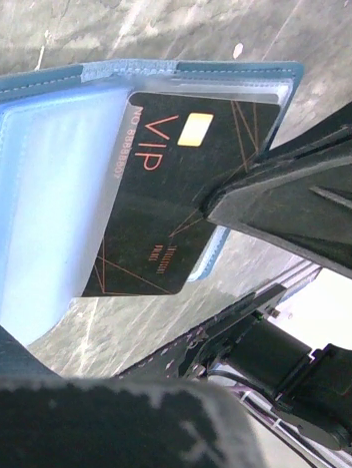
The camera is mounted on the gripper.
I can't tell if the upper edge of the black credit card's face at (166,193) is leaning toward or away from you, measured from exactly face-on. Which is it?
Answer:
toward
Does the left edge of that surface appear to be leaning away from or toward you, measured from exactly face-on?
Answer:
toward
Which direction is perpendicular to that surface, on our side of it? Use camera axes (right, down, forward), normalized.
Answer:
(0.47, 0.60, -0.65)
